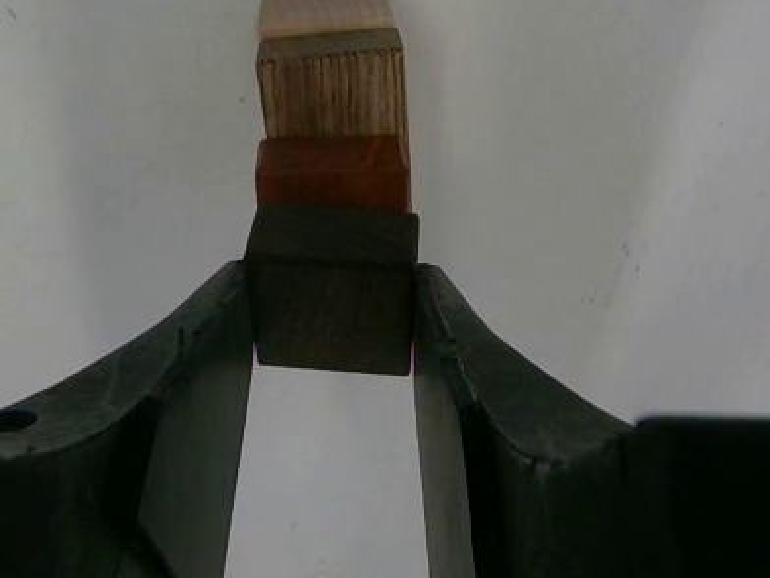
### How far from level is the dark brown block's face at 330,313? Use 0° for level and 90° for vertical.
8 deg.

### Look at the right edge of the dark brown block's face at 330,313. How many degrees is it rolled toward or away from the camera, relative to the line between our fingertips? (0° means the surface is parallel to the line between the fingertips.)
2 deg toward the camera.

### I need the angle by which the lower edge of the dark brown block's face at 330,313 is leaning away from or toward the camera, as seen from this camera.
45 deg away from the camera.

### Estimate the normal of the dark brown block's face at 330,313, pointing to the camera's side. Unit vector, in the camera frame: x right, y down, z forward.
x=-0.02, y=0.68, z=-0.73

